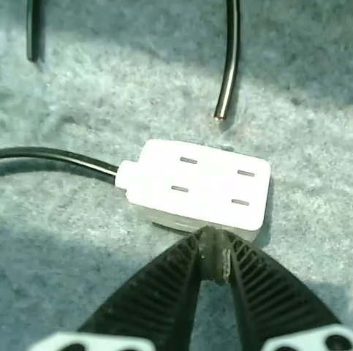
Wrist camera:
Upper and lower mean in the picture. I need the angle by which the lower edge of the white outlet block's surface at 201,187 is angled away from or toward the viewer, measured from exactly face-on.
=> Toward the viewer by 6 degrees.
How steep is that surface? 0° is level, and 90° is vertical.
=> 15 degrees.
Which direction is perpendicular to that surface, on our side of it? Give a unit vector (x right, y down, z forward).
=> [-0.15, -0.14, -0.98]
